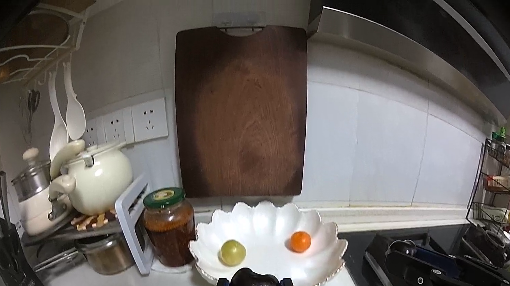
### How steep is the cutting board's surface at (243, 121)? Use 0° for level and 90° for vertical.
89°

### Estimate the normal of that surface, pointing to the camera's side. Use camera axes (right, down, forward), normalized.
x=0.05, y=0.13, z=-0.99

